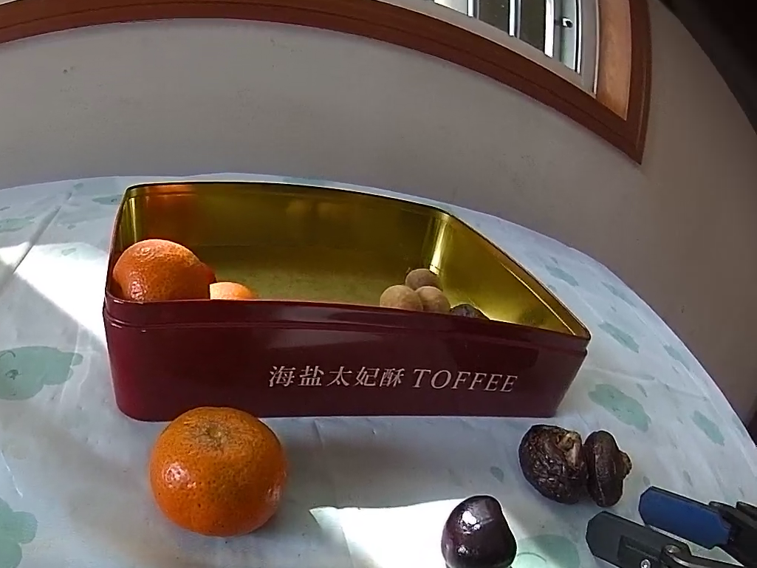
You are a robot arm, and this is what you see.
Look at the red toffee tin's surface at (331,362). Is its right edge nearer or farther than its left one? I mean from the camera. Farther.
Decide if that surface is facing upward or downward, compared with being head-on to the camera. Down.
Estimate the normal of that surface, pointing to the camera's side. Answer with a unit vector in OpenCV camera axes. [0.38, 0.43, -0.82]
